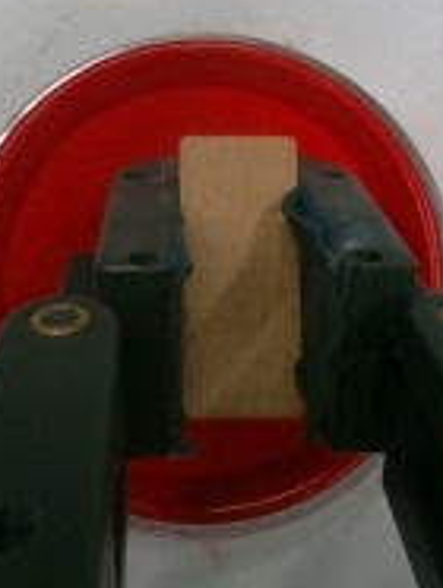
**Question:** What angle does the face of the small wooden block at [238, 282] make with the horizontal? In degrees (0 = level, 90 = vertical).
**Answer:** 6°

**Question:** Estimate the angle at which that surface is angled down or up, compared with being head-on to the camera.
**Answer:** 0°

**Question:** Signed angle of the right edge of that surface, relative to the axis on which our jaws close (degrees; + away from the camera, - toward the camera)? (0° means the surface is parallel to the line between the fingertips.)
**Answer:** -1

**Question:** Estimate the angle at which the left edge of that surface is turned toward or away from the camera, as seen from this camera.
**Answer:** toward the camera by 3°

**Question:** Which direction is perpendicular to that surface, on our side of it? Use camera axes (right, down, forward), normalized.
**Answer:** (0.02, 0.02, -1.00)

